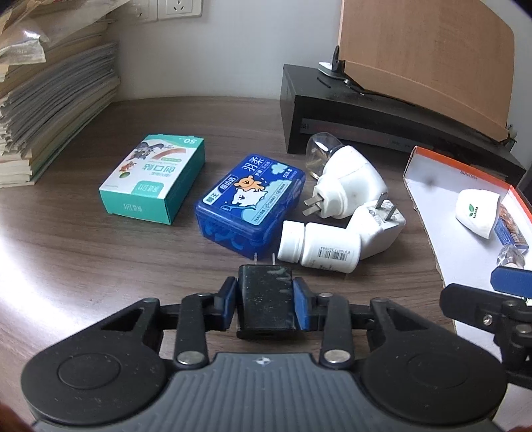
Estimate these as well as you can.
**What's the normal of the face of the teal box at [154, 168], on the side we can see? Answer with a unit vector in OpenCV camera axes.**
x=0.10, y=-0.69, z=-0.72

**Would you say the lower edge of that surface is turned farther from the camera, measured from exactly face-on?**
No.

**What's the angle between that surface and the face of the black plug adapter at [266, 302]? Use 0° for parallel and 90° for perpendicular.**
4°.

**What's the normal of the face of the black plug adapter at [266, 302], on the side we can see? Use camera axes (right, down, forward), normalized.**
x=0.04, y=-0.67, z=-0.74

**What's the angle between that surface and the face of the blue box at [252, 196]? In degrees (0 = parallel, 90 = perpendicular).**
3°.

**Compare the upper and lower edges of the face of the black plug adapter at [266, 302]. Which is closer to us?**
Lower.

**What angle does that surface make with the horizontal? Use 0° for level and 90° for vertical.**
3°.

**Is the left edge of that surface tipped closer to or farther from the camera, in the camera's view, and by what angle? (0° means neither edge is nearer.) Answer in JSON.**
{"direction": "closer", "degrees": 3}

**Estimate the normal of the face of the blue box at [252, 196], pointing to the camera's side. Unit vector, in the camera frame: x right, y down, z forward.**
x=0.09, y=-0.69, z=-0.72

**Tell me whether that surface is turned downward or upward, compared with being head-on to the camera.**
Up.

